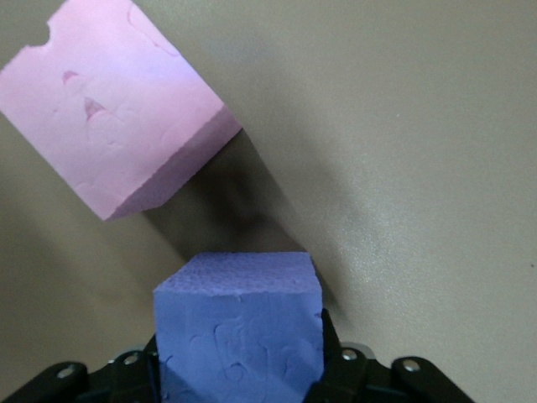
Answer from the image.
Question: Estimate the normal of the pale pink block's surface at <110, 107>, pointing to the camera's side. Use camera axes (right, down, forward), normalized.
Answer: x=-0.06, y=0.07, z=-1.00

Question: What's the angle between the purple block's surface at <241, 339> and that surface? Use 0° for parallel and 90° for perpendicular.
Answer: 2°

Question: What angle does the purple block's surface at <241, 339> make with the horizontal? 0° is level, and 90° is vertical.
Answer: 1°

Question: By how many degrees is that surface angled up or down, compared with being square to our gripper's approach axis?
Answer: up by 4°

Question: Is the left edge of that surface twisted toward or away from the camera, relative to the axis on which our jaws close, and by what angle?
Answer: away by 4°

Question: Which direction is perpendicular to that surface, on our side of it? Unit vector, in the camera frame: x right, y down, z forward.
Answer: x=-0.06, y=0.04, z=-1.00

